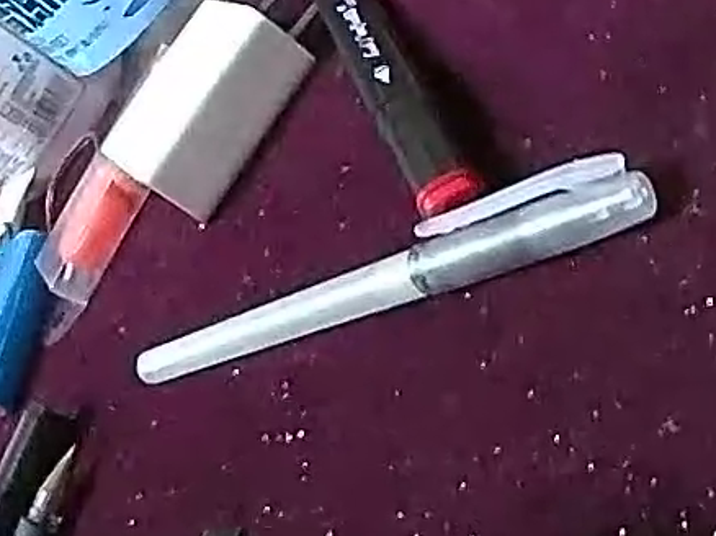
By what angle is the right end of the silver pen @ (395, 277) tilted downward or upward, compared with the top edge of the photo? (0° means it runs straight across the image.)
upward by 22 deg
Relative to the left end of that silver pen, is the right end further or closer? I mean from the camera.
closer
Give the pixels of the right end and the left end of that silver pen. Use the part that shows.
(653, 177) and (138, 380)
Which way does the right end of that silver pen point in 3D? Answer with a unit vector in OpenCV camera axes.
(0.67, -0.28, -0.68)
